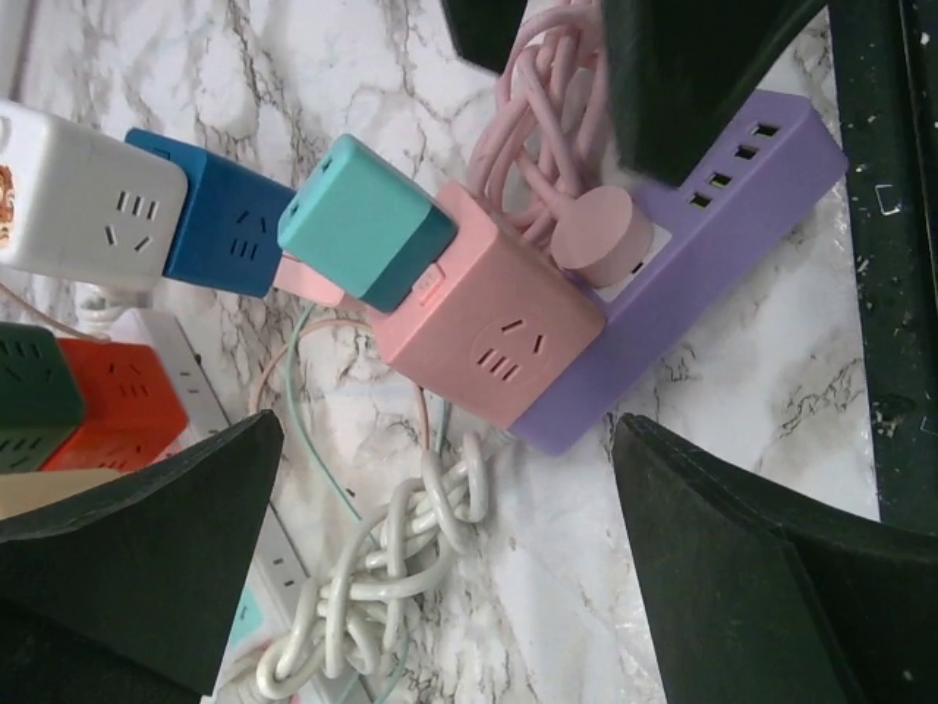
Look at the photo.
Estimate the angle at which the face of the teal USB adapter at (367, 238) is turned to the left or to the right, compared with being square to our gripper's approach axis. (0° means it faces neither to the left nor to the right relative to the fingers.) 16° to the right
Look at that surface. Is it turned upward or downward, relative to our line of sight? Downward
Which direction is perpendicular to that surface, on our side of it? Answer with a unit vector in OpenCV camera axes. x=0.25, y=0.50, z=-0.83
